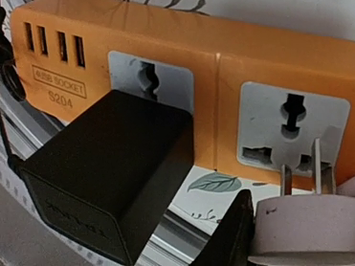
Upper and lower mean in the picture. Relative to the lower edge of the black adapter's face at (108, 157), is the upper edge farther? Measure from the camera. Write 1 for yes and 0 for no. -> 1
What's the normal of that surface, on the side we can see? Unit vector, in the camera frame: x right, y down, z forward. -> x=-0.01, y=-0.79, z=-0.61
